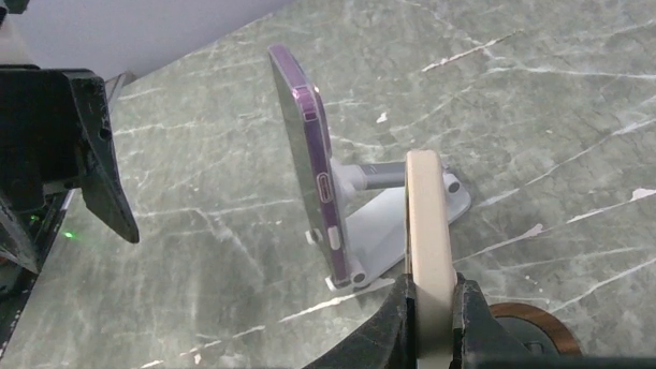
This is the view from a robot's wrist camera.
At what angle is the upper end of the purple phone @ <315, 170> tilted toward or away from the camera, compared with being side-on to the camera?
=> 33° toward the camera.
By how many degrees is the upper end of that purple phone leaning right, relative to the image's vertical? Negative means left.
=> -12
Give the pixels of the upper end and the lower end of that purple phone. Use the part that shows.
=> <287, 43> and <340, 286>
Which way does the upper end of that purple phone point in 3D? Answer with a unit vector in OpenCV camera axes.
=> (-0.15, -0.82, -0.55)
